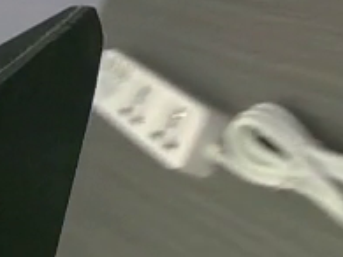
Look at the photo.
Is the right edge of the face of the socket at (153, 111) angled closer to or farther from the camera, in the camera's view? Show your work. Normal (right, down, forward): (-0.72, -0.24, -0.66)
Result: Closer
